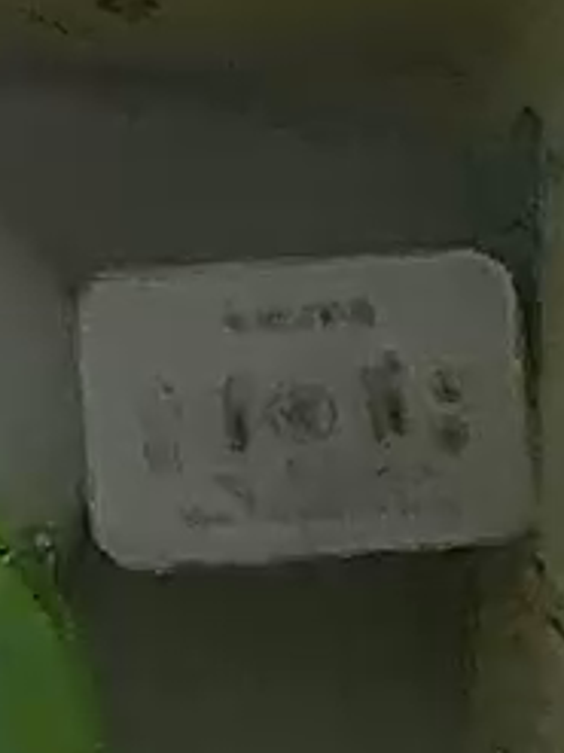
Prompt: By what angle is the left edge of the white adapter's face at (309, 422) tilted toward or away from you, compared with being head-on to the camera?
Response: 3° toward me.

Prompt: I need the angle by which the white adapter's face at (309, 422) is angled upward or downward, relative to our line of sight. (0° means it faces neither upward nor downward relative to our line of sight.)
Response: 3° upward.

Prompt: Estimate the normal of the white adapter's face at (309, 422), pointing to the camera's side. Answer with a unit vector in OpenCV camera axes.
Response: (0.04, -0.08, -1.00)

